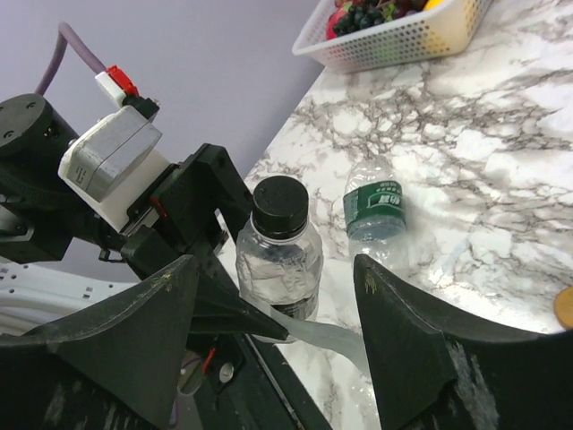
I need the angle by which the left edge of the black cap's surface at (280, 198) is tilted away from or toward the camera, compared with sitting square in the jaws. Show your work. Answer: Normal (right, down, forward): (0.05, -0.60, -0.80)
Line between the fingertips: (1.00, -0.01, -0.01)
Result: toward by 4°
